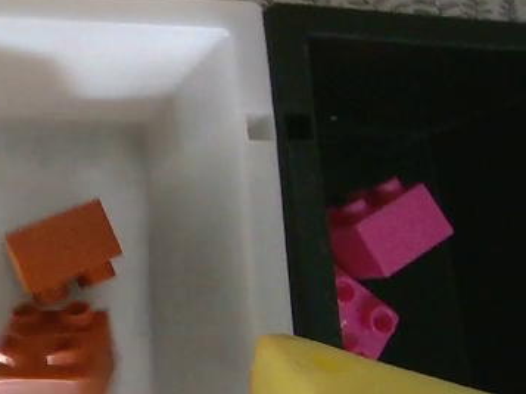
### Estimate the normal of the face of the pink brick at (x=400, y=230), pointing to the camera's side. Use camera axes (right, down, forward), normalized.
[0.45, -0.16, -0.88]

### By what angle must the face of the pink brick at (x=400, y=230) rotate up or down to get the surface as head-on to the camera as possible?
Turn it down by 9 degrees.

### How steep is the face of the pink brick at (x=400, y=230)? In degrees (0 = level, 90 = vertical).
1 degree.

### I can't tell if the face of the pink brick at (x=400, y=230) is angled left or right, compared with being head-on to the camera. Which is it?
Right.

